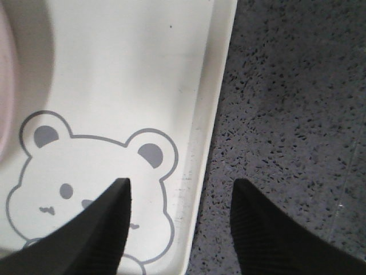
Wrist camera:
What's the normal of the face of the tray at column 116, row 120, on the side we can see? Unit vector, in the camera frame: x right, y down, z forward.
[-0.07, 0.14, -0.99]
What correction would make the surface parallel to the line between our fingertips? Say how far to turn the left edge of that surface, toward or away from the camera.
Turn it toward the camera by 5°
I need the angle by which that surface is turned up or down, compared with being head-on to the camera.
Down by 5°
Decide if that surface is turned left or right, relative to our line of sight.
Left
